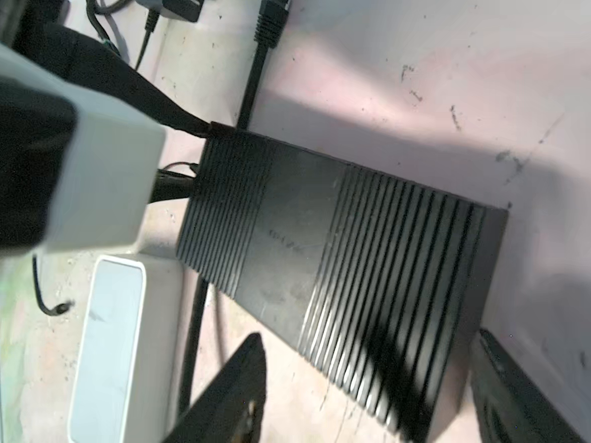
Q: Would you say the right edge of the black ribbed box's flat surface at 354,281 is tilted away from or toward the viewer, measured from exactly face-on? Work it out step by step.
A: Normal (right, down, forward): (-0.66, -0.02, -0.75)
Result: toward
